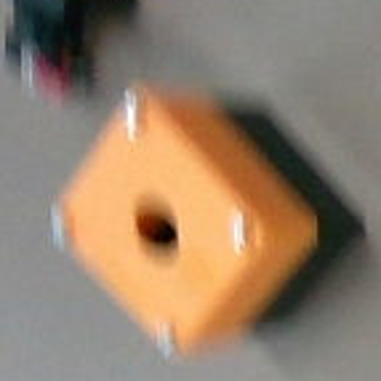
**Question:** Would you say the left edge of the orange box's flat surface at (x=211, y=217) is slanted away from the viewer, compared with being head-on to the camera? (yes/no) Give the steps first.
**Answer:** Normal (right, down, forward): [-0.68, 0.10, -0.72]
Result: Yes.

